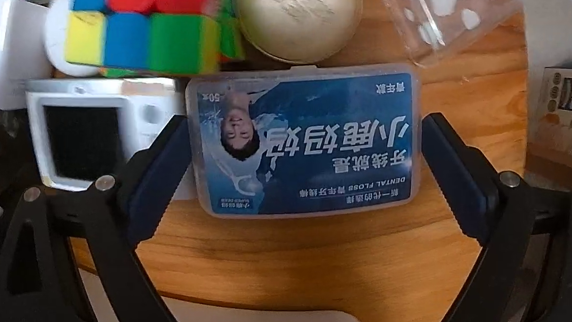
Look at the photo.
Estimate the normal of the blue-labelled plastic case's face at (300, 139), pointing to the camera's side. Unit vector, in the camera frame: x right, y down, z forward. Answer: x=0.00, y=0.33, z=-0.94
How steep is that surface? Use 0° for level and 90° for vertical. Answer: 1°.
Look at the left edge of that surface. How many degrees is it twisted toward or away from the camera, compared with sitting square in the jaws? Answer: 4° toward.
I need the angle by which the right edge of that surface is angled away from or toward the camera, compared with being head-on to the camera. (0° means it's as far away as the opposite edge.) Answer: 3° away.
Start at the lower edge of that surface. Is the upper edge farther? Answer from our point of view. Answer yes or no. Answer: No.
